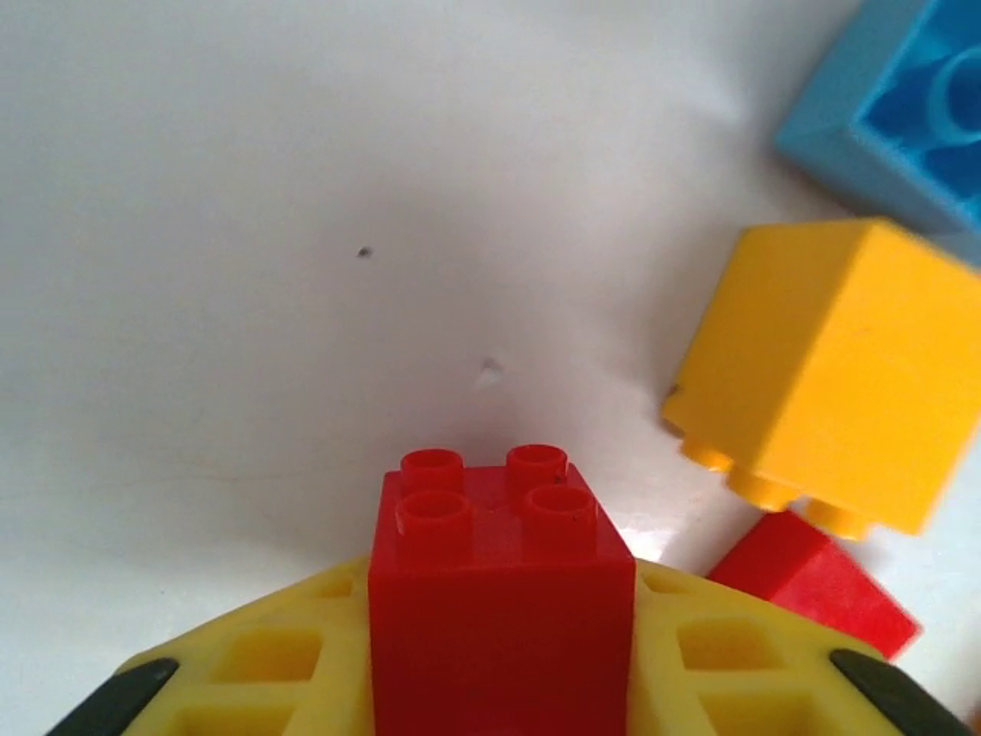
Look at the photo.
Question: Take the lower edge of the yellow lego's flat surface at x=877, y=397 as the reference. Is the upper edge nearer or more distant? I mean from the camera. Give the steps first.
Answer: Normal (right, down, forward): [0.13, 0.20, -0.97]
Result: Nearer

